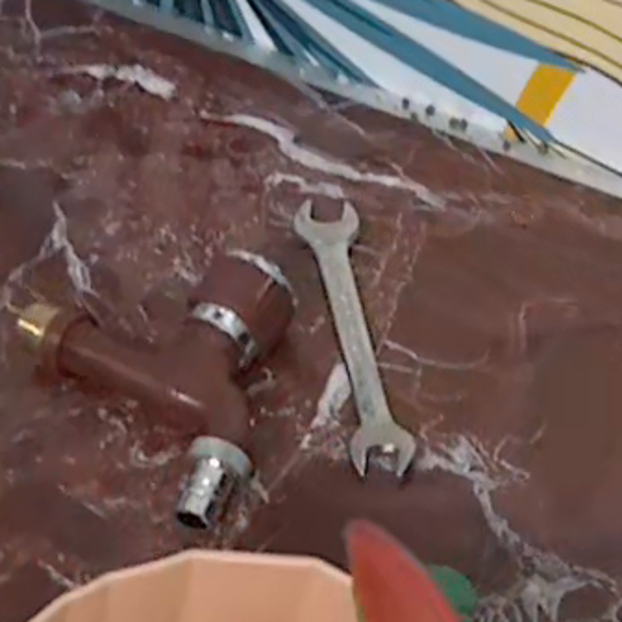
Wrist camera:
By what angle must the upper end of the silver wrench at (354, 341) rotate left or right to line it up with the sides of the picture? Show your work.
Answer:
Ends: upper (319, 198); lower (389, 483)
Result: turn it 14 degrees right
